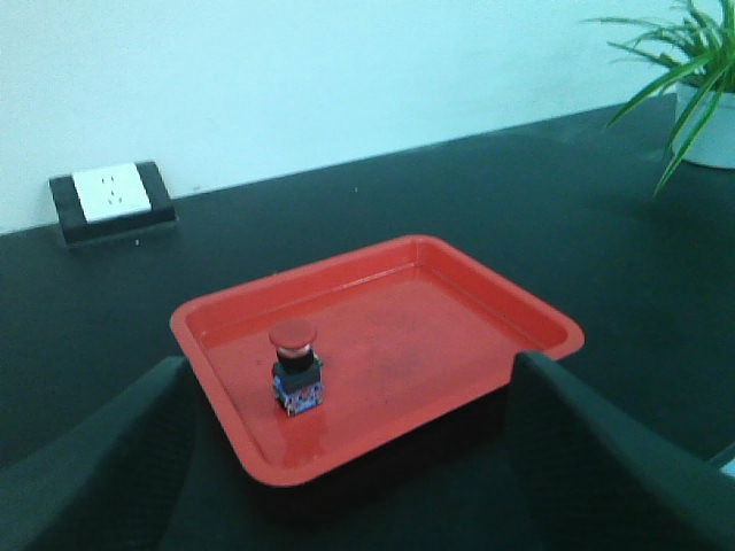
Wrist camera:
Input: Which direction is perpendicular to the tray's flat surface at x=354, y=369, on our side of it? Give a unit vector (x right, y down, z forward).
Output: (-0.01, -0.86, -0.51)
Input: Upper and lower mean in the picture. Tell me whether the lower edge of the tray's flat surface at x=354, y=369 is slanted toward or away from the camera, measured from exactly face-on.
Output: toward
